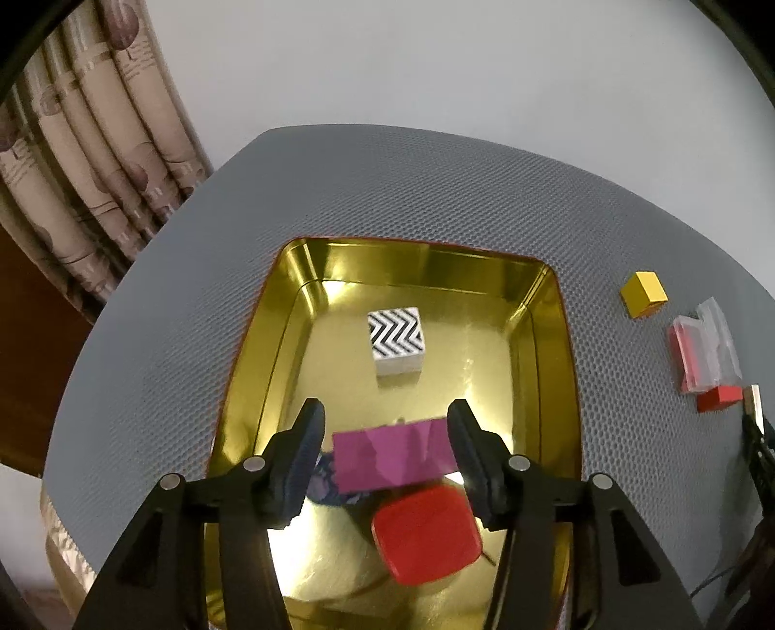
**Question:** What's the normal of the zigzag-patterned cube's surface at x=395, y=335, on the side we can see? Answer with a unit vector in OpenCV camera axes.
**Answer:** [-0.01, -0.49, -0.87]

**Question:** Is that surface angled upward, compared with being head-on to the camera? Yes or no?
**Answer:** Yes.

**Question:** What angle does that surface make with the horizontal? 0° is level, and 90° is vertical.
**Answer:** 5 degrees.

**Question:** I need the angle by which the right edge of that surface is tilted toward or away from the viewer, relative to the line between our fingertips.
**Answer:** 1 degree toward the viewer.

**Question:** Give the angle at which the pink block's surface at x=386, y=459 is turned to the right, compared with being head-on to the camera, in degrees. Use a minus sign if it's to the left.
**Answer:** -3

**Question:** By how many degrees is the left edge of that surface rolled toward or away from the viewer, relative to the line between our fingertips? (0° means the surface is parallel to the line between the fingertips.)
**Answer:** 4 degrees away from the viewer.

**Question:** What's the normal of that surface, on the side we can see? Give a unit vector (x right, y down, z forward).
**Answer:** [-0.06, -0.56, -0.83]

